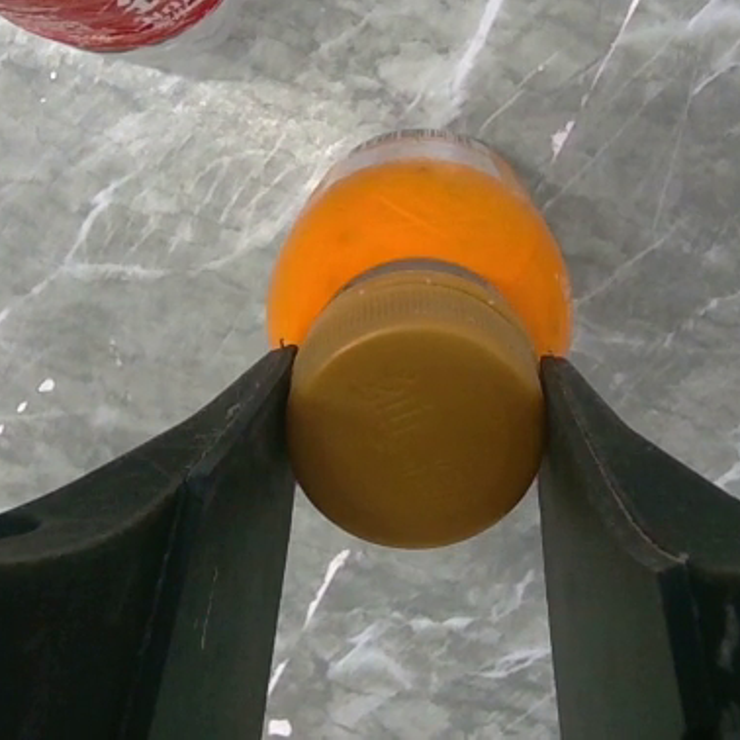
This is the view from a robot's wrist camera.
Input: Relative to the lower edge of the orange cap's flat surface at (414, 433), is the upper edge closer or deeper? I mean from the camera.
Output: closer
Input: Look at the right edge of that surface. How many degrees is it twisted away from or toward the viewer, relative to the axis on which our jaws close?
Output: 3 degrees away
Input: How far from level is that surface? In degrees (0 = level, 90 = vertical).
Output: 4 degrees
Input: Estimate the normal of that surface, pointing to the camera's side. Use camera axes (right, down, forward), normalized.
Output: [-0.04, 0.29, -0.96]
